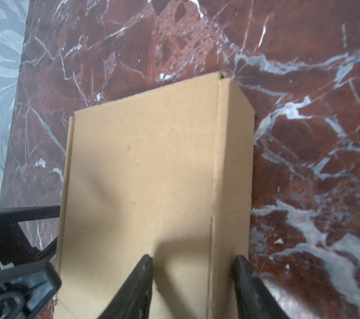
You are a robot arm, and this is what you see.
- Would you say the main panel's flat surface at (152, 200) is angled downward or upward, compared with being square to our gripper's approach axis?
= up
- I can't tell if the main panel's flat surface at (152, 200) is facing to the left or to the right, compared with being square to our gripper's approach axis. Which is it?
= left
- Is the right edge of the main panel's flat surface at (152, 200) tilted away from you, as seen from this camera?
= nope
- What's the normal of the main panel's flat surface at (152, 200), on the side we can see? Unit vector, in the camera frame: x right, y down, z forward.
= [-0.58, -0.10, -0.81]
